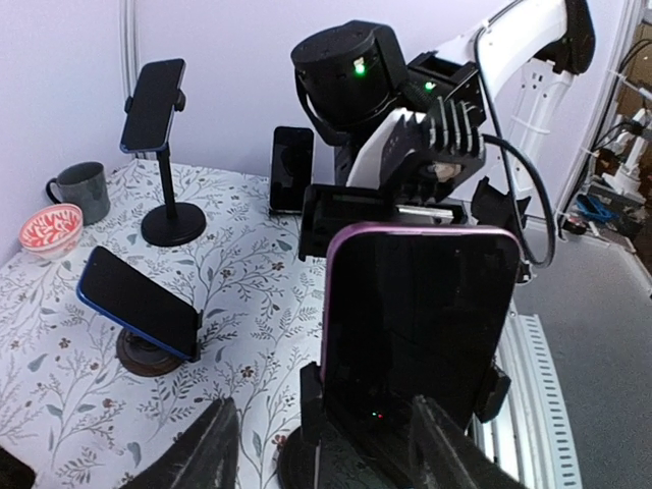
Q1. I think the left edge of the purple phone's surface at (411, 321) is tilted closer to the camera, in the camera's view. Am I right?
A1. yes

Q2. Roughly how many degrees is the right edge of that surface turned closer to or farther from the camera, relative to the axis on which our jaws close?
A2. farther from the camera by 4°

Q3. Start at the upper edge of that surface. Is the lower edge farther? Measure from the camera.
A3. yes

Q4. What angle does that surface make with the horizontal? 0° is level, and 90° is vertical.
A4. 70°

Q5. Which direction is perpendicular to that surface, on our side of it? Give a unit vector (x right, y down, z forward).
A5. (0.08, 0.31, -0.95)

